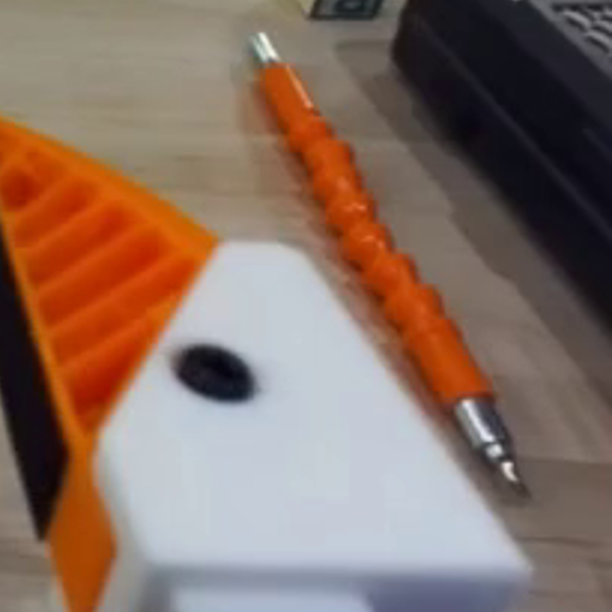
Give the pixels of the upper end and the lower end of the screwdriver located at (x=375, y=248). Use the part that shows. (x=250, y=36) and (x=523, y=497)
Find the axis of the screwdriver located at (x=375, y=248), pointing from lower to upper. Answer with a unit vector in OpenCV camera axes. [-0.31, -0.76, 0.57]
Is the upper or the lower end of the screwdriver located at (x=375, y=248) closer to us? the lower end
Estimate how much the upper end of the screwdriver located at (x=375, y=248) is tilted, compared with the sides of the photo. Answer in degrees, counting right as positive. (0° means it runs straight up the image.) -31
